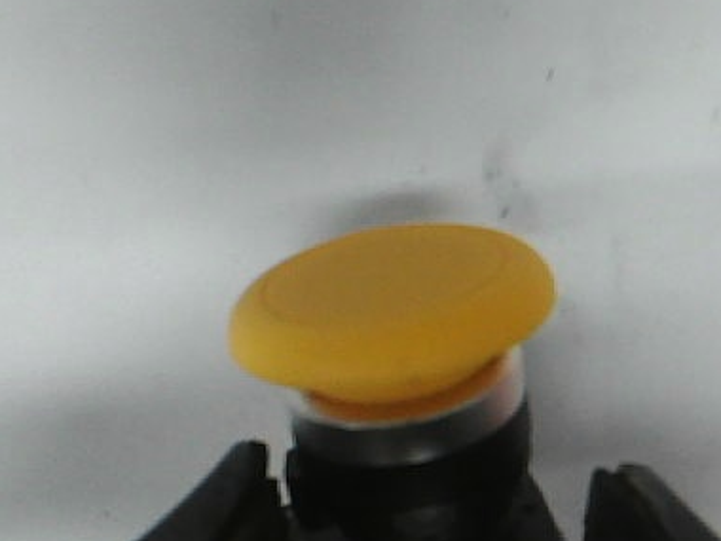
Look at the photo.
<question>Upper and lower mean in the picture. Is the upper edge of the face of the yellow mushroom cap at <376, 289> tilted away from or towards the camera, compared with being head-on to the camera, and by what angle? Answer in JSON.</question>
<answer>{"direction": "away", "degrees": 67}</answer>
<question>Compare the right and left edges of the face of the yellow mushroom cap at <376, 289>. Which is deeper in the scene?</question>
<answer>the left edge</answer>
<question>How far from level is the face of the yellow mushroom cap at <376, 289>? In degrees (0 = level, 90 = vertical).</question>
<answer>79 degrees</answer>
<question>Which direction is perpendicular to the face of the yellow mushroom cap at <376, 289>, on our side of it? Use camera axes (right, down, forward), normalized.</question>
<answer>[-0.13, -0.92, -0.37]</answer>
